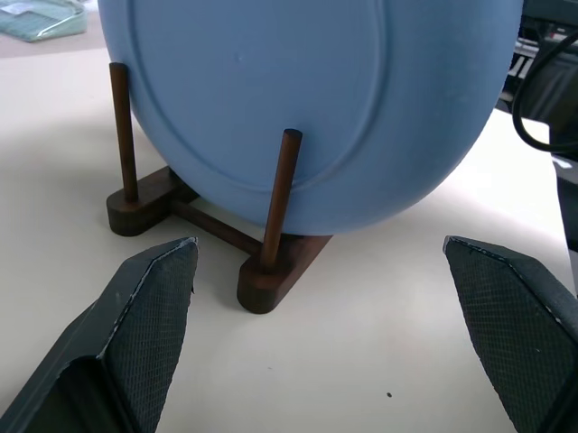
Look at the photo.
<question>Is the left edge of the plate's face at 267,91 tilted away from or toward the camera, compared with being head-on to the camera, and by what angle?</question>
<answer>32 deg away from the camera</answer>
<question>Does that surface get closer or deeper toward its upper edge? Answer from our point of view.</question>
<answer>closer</answer>
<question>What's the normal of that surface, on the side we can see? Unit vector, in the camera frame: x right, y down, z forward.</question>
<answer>(-0.48, 0.49, -0.73)</answer>
